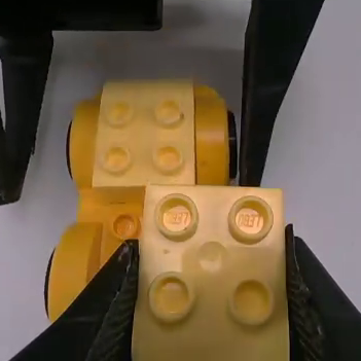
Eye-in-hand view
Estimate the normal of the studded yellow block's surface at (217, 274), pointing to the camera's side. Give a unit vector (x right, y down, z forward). (-0.10, -0.23, -0.97)
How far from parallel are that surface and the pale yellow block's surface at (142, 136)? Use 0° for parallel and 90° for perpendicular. 6°
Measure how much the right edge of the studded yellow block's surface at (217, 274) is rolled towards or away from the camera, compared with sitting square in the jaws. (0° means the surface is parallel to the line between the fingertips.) 3° towards the camera
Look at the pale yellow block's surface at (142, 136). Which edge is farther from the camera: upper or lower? The upper edge
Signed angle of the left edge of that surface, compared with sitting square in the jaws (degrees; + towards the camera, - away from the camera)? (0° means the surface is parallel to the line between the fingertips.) -1
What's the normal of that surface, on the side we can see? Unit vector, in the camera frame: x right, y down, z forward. (-0.07, -0.32, -0.95)
